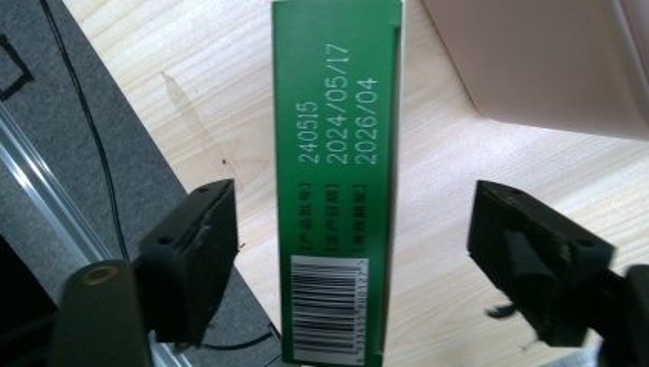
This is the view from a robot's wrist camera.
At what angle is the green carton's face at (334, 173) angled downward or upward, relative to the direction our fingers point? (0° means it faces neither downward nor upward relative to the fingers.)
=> Upward by 4 degrees.
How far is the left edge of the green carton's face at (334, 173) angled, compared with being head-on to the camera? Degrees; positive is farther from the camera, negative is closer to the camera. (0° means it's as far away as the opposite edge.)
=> 3
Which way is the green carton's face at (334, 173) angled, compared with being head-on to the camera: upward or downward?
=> Downward.
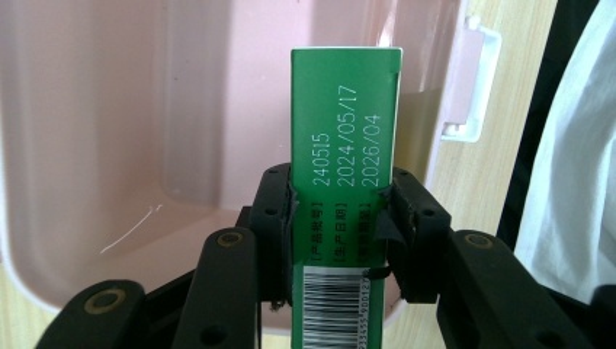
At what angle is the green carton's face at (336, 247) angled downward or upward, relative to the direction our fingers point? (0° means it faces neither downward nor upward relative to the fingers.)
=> Upward by 12 degrees.
